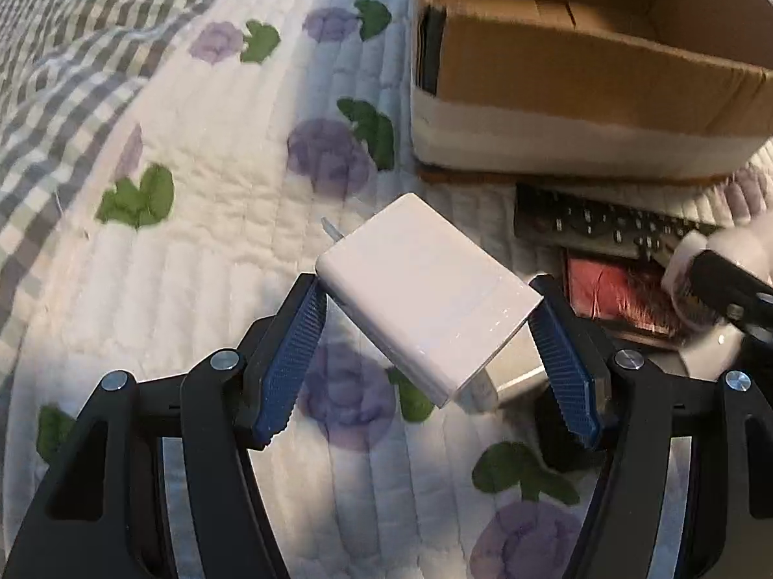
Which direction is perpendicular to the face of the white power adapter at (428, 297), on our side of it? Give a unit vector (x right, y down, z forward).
[-0.05, -0.43, -0.90]
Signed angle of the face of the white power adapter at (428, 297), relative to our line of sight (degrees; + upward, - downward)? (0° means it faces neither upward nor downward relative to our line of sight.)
24
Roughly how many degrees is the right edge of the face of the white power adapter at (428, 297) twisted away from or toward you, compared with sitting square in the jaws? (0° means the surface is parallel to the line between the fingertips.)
1° away from me
